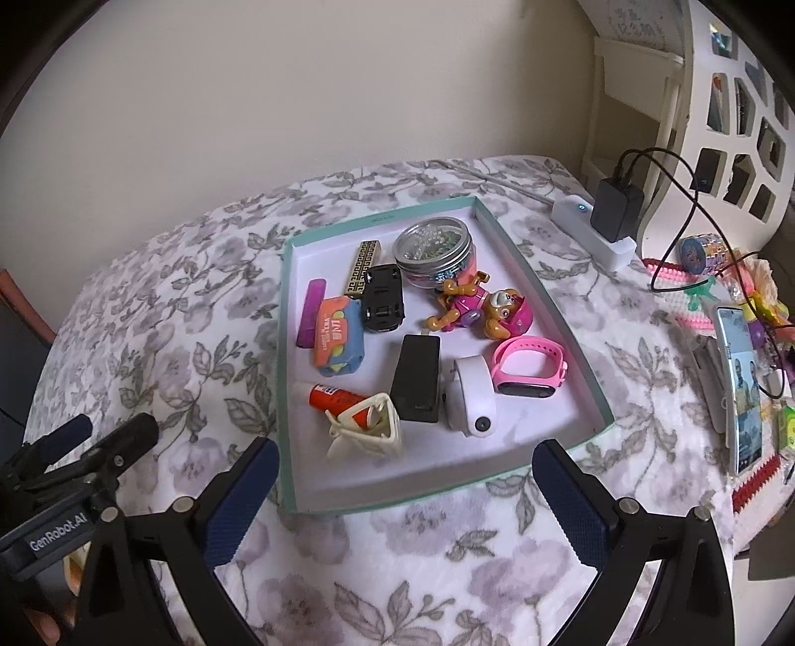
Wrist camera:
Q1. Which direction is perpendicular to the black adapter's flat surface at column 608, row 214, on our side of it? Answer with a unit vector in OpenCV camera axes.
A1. (-0.88, 0.45, -0.12)

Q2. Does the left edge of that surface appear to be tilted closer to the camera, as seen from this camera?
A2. No

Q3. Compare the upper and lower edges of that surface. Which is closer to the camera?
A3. Upper

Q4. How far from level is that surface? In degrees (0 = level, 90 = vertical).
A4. 87°

